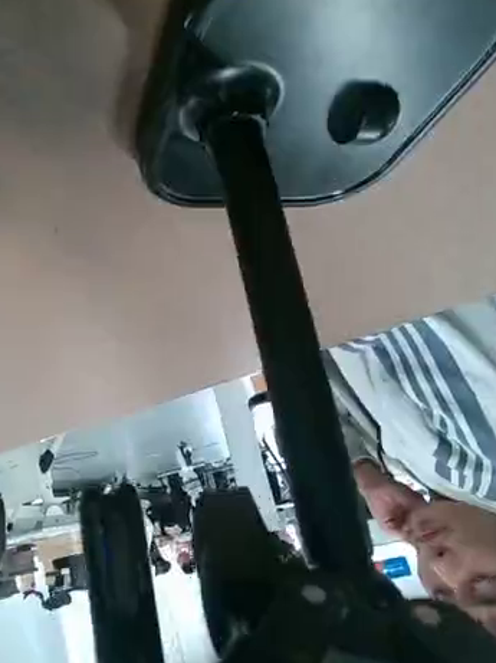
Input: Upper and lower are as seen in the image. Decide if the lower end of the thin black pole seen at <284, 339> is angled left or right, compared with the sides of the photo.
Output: right
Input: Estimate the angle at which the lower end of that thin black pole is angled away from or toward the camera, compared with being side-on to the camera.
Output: 20 deg toward the camera
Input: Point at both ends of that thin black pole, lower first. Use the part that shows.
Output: <341, 578> and <229, 113>
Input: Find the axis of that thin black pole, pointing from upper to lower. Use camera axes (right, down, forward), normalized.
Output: [0.20, 0.93, -0.31]
